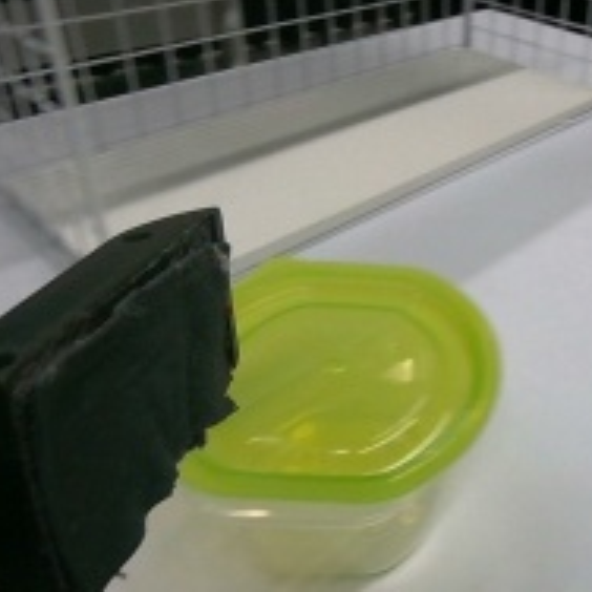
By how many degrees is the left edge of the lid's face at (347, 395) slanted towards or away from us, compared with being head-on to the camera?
5° away.
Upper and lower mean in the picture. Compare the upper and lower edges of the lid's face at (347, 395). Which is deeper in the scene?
Upper.
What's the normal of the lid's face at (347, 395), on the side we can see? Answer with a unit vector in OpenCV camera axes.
(-0.08, -0.81, -0.58)
